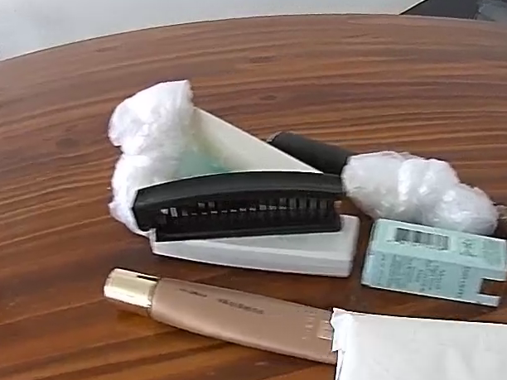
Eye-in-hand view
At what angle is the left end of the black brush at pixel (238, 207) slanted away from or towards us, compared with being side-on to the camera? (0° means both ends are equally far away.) 6° away
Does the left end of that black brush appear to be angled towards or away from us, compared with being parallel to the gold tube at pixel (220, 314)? Towards
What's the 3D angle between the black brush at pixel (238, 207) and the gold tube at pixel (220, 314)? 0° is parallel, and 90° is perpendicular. 19°
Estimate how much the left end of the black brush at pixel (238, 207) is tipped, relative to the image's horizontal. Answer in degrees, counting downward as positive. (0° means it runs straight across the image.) 4
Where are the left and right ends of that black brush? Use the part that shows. (132, 217) and (345, 200)
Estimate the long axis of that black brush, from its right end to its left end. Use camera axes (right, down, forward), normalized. x=-1.00, y=0.05, z=0.07
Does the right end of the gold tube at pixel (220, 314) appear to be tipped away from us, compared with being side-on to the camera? No
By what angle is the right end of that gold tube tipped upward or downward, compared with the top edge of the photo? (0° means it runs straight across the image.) 15° down
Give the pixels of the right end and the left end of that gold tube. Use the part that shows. (339, 343) and (104, 282)
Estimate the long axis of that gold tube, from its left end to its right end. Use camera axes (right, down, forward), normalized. x=0.94, y=0.22, z=-0.25
